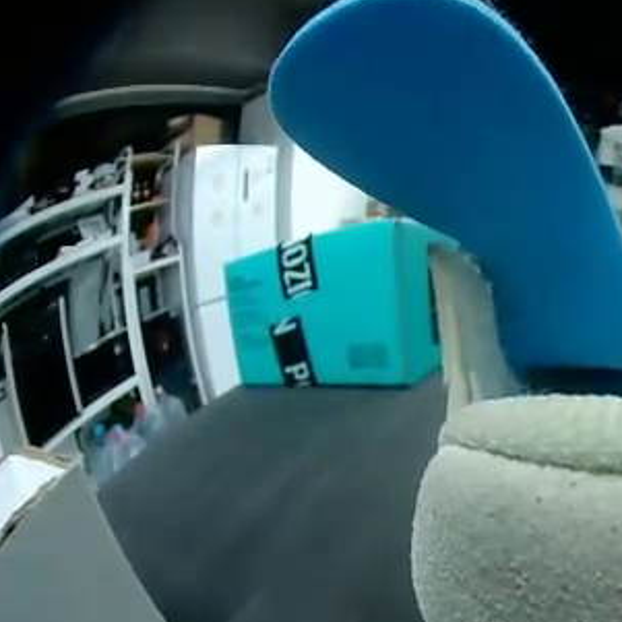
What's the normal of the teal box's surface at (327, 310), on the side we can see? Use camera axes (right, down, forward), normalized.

x=-0.68, y=0.22, z=-0.70

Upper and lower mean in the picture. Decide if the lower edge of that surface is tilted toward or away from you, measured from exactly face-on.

Away

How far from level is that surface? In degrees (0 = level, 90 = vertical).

89 degrees

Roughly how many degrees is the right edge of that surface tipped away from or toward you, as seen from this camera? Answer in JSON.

{"direction": "toward", "degrees": 42}

